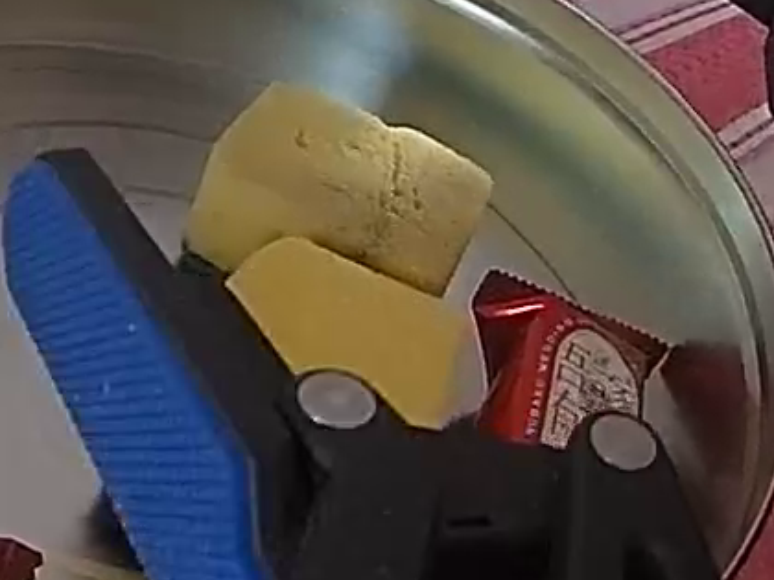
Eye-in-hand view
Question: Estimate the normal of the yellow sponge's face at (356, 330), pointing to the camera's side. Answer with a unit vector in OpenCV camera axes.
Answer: [0.40, -0.67, -0.63]

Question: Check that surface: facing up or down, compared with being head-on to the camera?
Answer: Up

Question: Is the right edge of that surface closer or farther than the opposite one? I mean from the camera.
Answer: Farther

